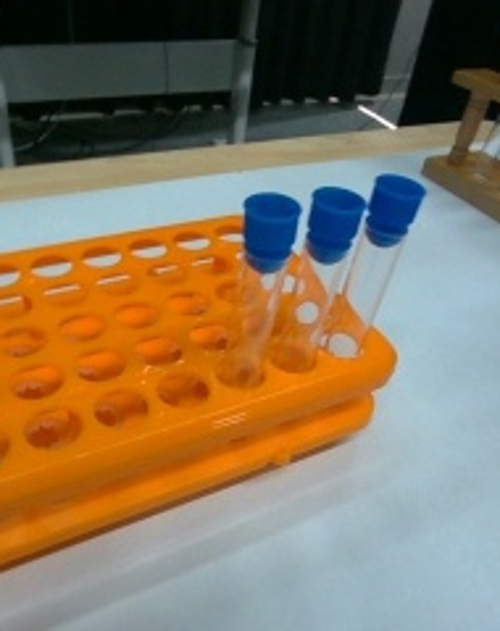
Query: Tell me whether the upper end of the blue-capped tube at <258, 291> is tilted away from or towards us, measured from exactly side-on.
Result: towards
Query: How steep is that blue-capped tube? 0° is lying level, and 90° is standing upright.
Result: 82°
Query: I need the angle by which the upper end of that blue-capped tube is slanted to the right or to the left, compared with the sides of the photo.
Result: 12° right
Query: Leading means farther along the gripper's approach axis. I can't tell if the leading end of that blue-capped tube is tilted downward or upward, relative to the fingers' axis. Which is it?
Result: down
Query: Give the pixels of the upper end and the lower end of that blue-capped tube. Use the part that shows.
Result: <279, 193> and <237, 387>
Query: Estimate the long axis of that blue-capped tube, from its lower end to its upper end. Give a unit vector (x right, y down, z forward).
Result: (0.14, -0.69, -0.71)
